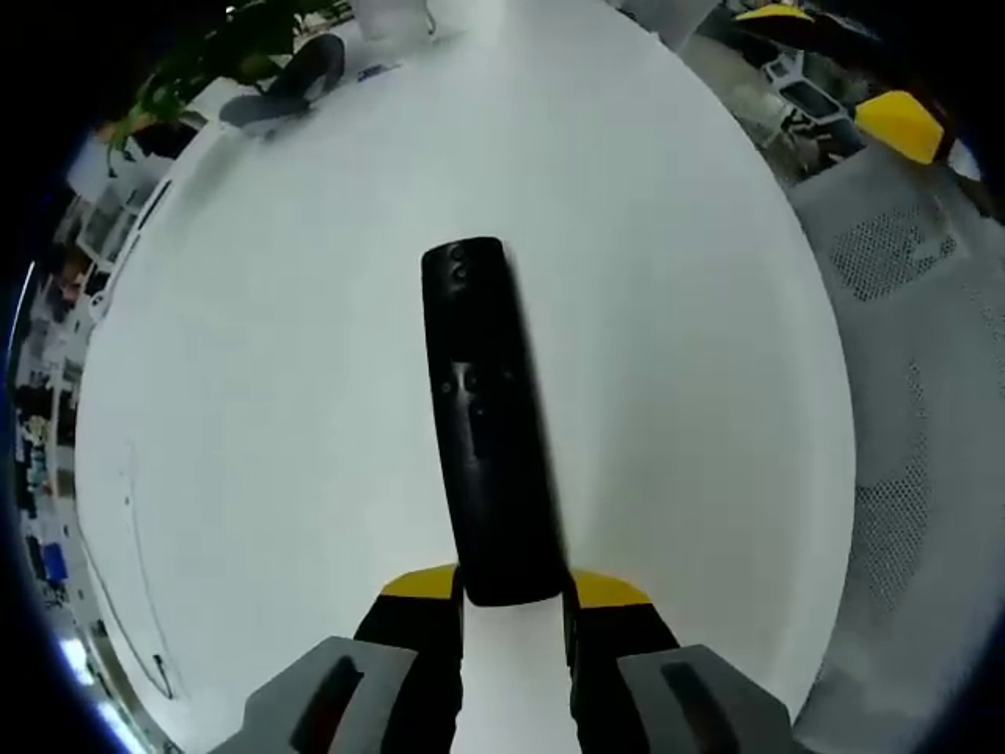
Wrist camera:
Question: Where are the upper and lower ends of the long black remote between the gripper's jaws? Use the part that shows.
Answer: (472,238) and (511,605)

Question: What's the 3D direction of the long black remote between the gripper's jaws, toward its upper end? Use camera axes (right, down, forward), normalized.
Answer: x=-0.11, y=-0.96, z=0.25

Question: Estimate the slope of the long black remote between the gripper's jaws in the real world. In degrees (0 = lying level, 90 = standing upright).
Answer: 0°

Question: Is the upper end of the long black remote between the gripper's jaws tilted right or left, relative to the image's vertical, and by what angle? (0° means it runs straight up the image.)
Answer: Left by 6°

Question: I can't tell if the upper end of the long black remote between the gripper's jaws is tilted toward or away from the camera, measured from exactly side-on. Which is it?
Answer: Away from the camera

